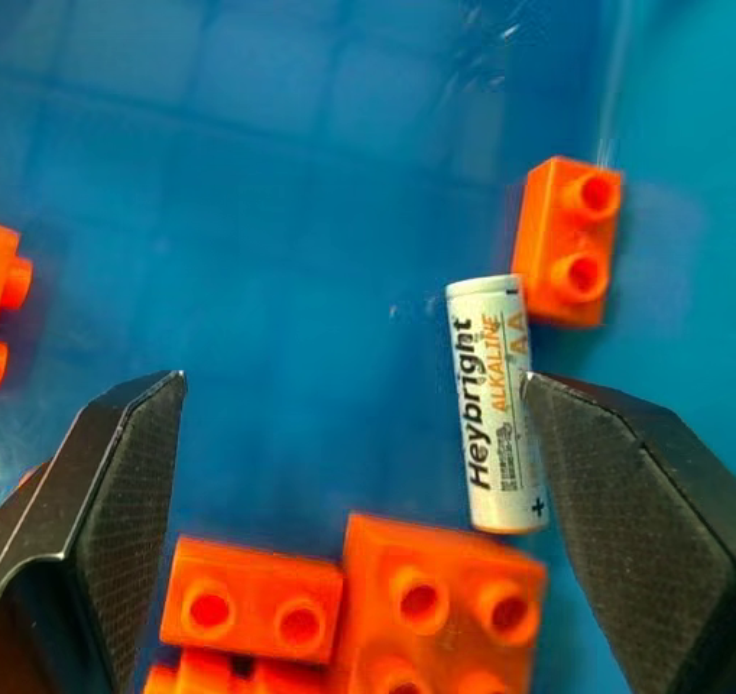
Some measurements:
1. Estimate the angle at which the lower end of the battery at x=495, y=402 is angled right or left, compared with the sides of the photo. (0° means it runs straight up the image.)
6 degrees right
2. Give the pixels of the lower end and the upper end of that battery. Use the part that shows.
x=507, y=532 and x=482, y=277
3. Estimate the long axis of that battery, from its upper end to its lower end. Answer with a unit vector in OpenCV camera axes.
(0.08, 0.99, -0.07)
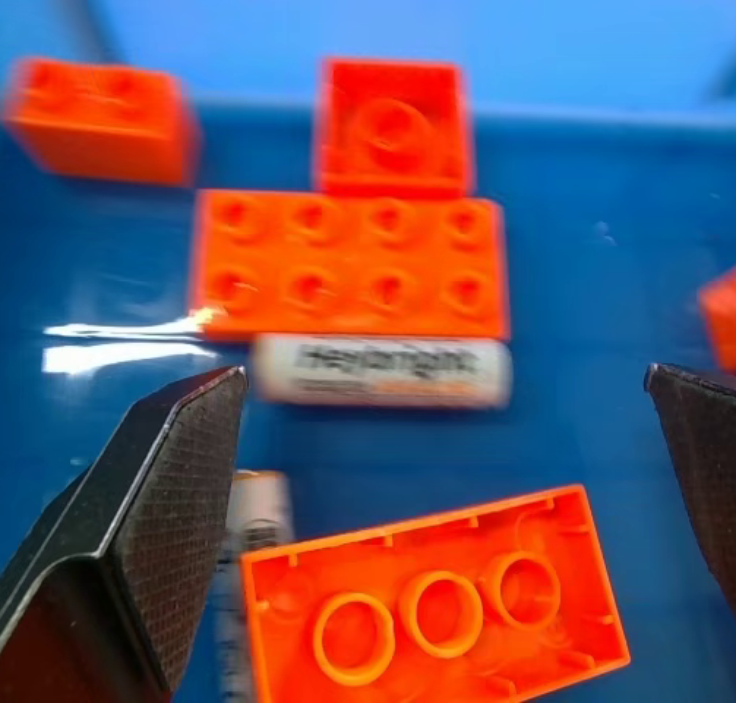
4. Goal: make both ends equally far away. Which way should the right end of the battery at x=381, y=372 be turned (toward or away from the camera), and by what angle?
Turn it 5 degrees toward the camera
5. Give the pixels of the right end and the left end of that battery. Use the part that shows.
x=511, y=378 and x=253, y=366
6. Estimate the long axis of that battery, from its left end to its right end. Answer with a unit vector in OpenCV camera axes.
(1.00, 0.05, 0.06)
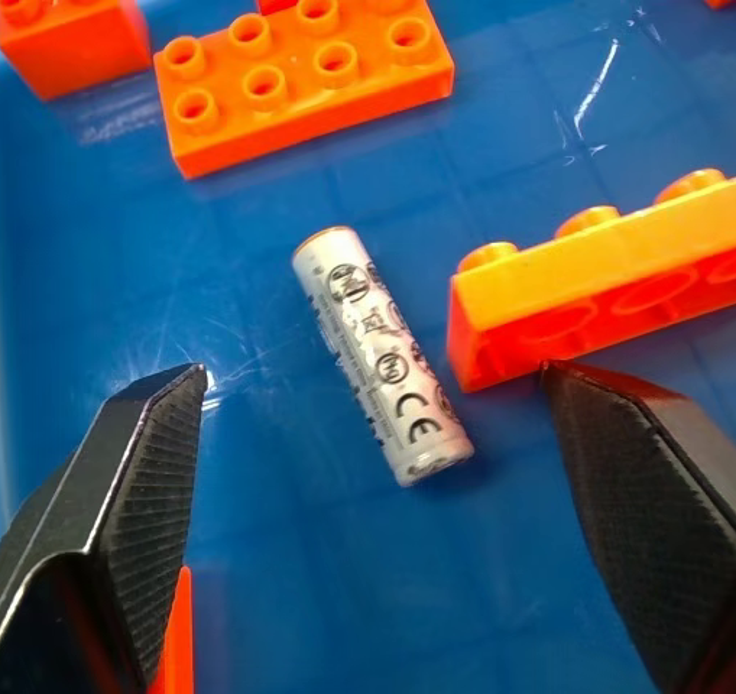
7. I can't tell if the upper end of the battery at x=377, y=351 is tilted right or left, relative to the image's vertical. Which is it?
Left
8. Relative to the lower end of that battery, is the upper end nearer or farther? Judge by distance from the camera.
Farther
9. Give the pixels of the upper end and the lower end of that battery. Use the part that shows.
x=316, y=235 and x=440, y=471
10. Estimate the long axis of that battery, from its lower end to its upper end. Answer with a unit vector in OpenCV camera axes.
(-0.44, -0.85, 0.29)
